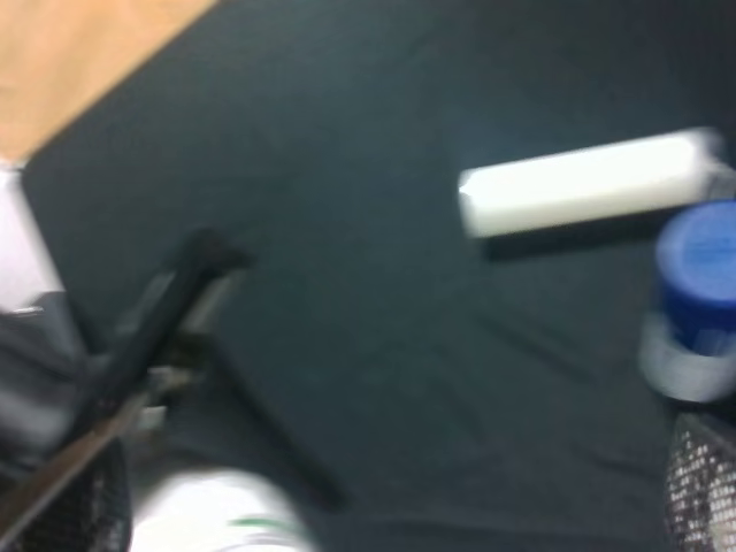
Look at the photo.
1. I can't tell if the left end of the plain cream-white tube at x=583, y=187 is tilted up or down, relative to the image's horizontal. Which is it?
Down.
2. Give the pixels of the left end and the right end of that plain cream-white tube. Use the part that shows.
x=461, y=210 and x=720, y=160
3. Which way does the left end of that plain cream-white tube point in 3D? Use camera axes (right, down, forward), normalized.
(-0.97, 0.17, 0.19)
